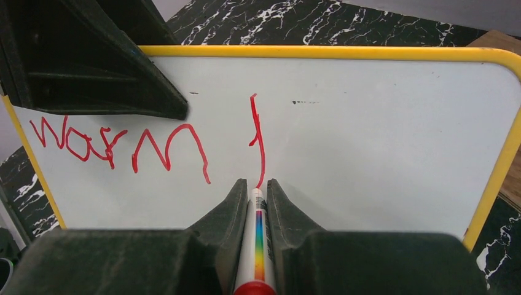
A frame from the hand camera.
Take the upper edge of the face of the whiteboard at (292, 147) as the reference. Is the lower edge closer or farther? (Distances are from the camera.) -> farther
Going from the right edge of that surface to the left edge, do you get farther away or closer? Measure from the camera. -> farther away
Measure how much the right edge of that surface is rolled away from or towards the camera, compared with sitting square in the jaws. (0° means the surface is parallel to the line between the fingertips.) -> towards the camera by 17 deg
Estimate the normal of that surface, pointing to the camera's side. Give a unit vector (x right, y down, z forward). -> [-0.27, 0.35, -0.90]
